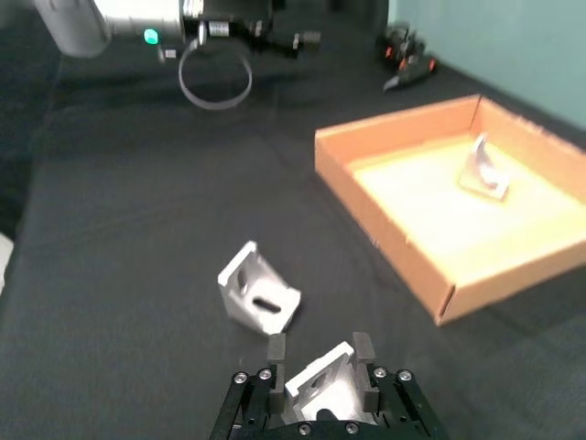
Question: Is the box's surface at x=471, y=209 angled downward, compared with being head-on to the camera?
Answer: No

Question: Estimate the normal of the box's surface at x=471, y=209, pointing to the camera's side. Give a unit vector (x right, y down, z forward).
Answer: x=-0.02, y=-0.73, z=-0.68

